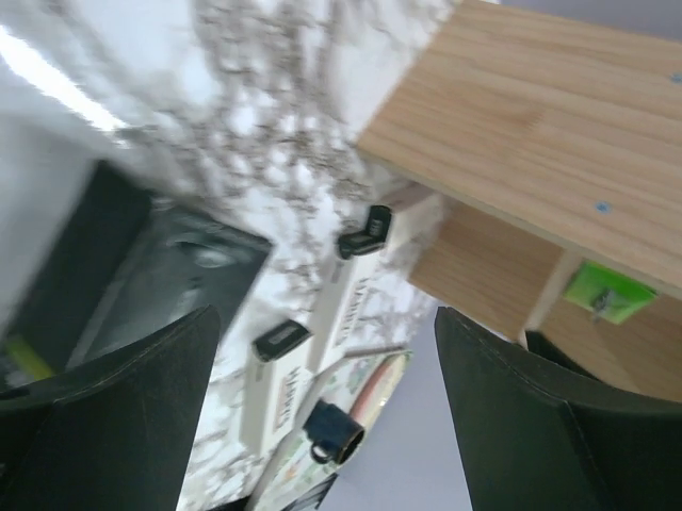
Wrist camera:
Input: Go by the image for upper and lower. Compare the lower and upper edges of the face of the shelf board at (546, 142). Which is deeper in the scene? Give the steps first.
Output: Normal (right, down, forward): [-0.27, -0.37, -0.89]
Result: Upper
